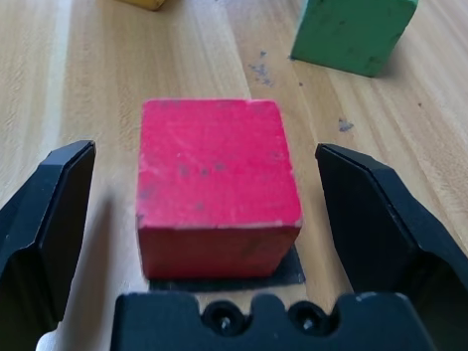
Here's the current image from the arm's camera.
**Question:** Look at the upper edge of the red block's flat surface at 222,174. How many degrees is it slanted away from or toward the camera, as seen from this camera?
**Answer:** 31 deg away

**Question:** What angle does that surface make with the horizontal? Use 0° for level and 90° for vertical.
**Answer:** 1 deg

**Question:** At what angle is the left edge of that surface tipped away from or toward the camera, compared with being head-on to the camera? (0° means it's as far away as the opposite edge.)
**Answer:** 7 deg toward

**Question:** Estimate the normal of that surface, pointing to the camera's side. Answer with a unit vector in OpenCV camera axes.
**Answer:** [0.13, -0.51, -0.85]

